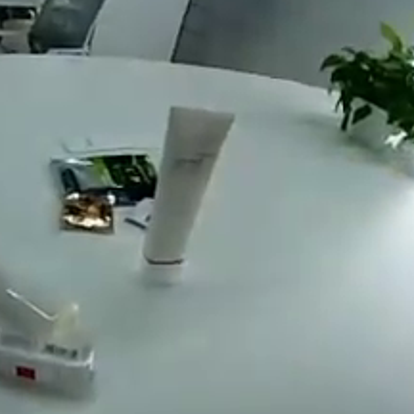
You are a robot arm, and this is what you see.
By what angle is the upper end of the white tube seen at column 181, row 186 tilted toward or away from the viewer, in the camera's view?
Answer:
27° toward the viewer
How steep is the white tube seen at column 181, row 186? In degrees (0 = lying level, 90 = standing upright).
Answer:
87°
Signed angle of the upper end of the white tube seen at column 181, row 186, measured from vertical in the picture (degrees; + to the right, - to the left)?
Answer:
15
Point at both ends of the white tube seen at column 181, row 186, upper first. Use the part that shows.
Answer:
column 204, row 106 and column 160, row 267
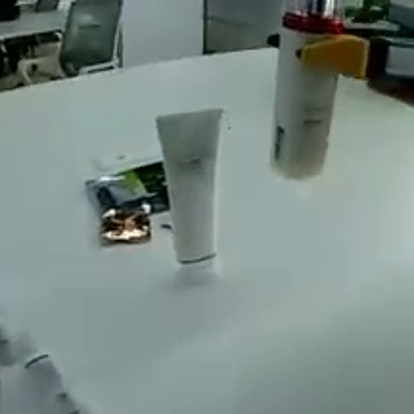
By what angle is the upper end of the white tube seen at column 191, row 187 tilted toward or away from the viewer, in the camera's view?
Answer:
29° toward the viewer
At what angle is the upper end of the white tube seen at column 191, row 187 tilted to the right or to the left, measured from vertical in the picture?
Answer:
3° to the left
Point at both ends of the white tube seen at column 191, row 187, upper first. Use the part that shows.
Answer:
column 187, row 110 and column 196, row 263
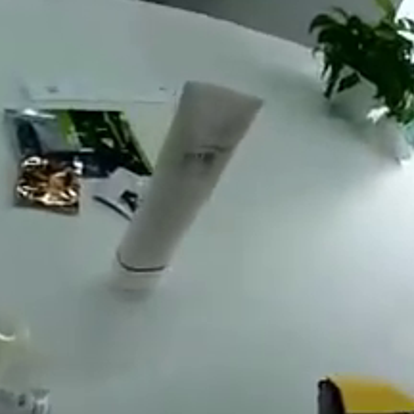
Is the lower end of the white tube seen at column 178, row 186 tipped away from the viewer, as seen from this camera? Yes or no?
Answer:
yes
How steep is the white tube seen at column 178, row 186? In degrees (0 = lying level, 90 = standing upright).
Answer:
88°
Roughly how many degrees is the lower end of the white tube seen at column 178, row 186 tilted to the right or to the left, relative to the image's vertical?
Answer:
26° to the left
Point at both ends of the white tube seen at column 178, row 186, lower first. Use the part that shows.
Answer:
column 126, row 289 and column 228, row 82
